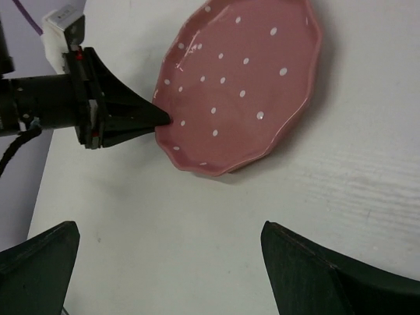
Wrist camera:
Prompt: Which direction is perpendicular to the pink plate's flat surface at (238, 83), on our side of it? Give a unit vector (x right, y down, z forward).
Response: x=-0.62, y=-0.22, z=-0.75

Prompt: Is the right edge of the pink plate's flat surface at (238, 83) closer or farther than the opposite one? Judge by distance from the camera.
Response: closer

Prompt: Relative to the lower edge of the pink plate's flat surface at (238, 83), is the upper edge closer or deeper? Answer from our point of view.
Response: deeper

